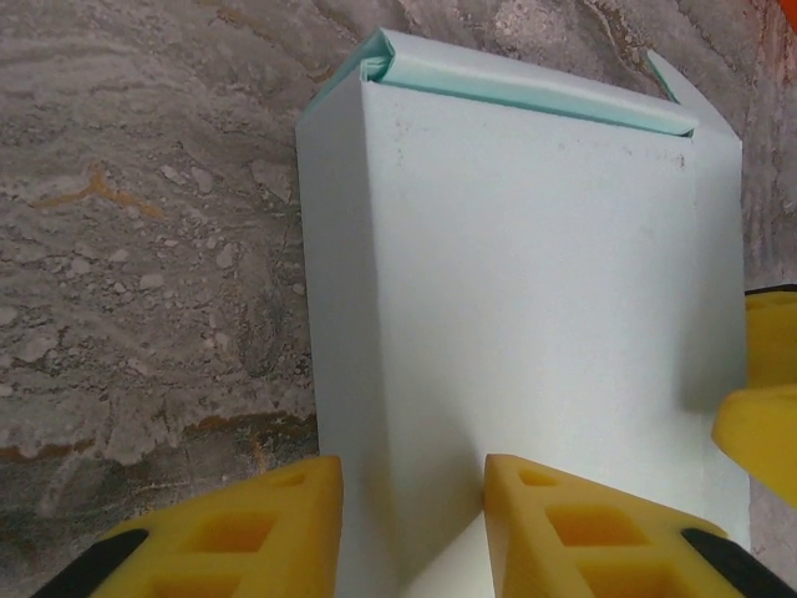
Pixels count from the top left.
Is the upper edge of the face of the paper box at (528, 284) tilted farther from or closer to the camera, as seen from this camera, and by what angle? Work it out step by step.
Normal (right, down, forward): (0.51, 0.01, -0.86)
Result: 1° farther from the camera
